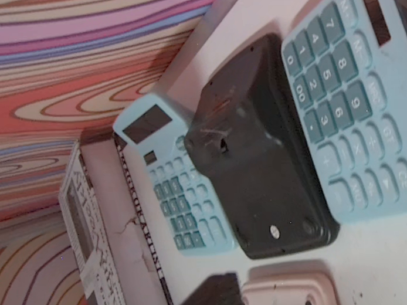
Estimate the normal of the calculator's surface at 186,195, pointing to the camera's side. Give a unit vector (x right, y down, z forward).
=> (-0.83, 0.36, -0.43)
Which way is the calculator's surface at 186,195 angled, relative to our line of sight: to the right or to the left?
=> left
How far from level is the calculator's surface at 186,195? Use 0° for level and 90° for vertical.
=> 9 deg
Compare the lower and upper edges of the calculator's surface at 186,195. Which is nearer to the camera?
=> upper
